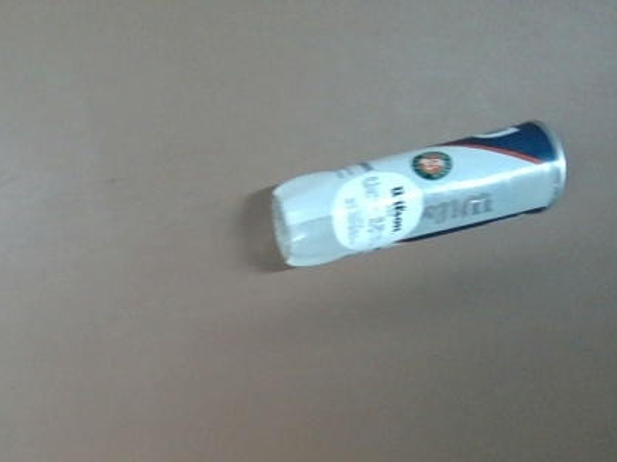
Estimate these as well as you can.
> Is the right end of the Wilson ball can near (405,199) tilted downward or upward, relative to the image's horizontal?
upward
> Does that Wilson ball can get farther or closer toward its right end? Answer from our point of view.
farther
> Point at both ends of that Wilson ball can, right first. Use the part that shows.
(565,157) and (275,234)
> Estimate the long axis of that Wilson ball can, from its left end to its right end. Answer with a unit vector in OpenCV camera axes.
x=0.95, y=-0.23, z=0.21
